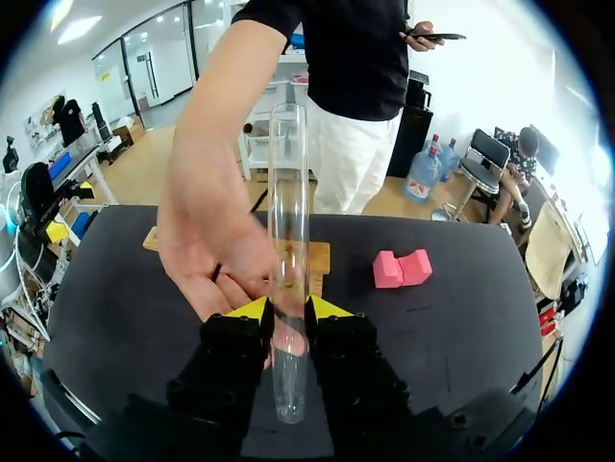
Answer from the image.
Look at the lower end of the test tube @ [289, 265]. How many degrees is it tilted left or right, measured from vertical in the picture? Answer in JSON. {"direction": "right", "degrees": 1}
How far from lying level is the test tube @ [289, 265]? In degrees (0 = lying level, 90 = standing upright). 33 degrees.
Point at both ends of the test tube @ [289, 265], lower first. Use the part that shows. [292, 423] and [289, 104]
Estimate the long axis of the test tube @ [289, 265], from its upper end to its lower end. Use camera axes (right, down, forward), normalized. [0.02, 0.99, -0.12]
